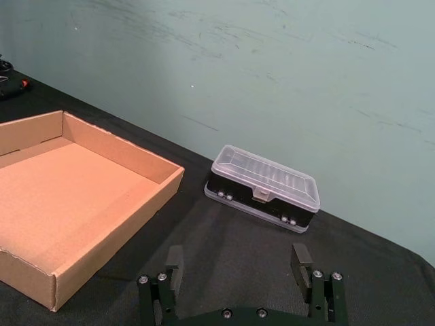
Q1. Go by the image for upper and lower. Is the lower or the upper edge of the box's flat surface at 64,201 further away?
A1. upper

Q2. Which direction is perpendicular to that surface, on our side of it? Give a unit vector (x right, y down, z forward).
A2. (0.32, -0.83, -0.45)

